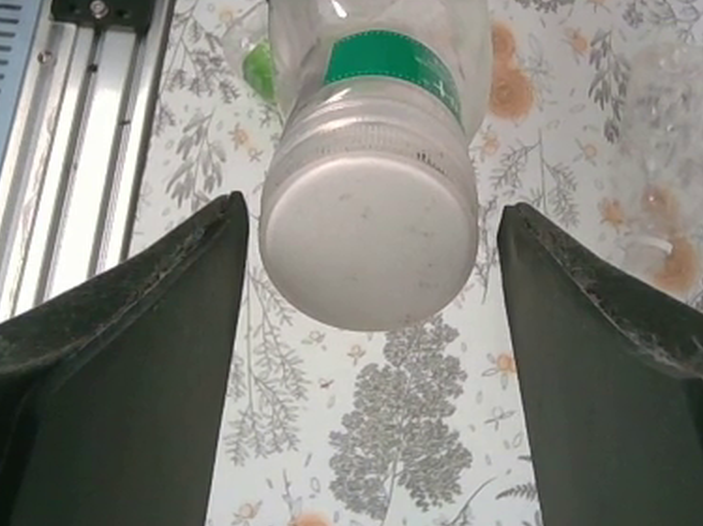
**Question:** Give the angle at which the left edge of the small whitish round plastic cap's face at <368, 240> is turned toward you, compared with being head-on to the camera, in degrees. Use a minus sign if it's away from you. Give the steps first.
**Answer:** Normal (right, down, forward): (-0.02, 0.55, -0.84)
Result: 0

